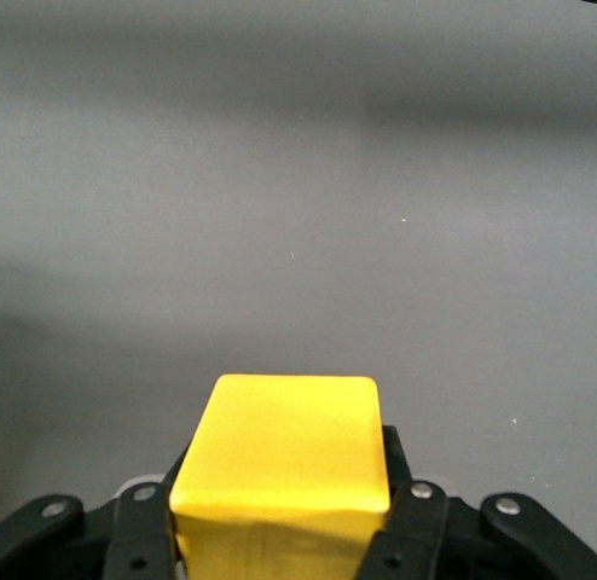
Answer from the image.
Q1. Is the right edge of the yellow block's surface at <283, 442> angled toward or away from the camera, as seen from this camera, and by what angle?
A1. 5° toward

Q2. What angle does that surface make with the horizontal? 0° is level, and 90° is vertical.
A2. 73°

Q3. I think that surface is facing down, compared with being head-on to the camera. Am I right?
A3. Nope

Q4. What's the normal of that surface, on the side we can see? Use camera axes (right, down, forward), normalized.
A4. [-0.04, -0.92, -0.40]

